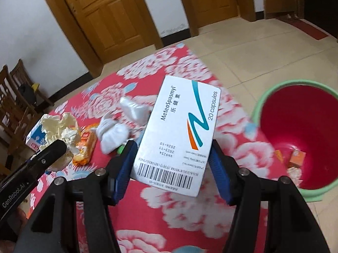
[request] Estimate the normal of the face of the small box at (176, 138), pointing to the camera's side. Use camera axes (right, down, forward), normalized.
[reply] [0.00, -0.31, -0.95]
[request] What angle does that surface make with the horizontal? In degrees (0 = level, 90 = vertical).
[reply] 25°
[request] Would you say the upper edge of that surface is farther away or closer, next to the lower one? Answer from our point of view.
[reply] farther away
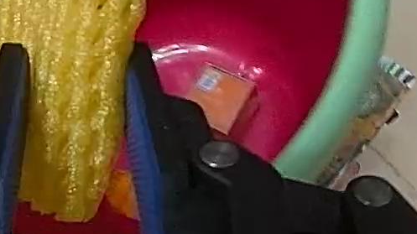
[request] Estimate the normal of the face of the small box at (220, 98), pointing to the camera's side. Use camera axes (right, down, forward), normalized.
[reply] [-0.13, -0.25, -0.96]
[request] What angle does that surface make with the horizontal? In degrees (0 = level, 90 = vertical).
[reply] 7°
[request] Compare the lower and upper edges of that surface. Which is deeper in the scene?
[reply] upper
